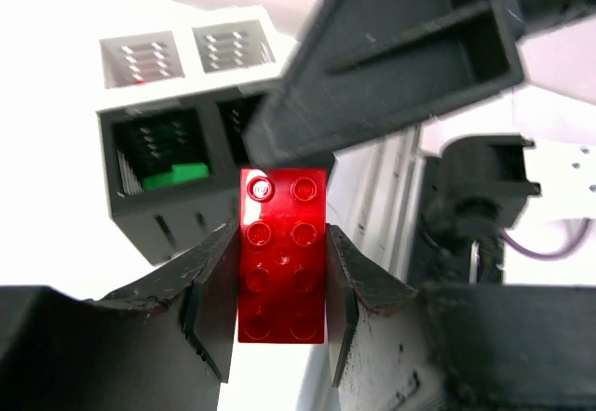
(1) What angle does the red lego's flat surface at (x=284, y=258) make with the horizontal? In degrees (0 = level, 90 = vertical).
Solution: 23°.
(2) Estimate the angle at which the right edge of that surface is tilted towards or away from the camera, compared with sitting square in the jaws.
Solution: Away by 1°.
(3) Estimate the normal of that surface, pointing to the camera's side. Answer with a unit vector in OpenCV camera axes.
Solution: (0.02, -0.05, -1.00)
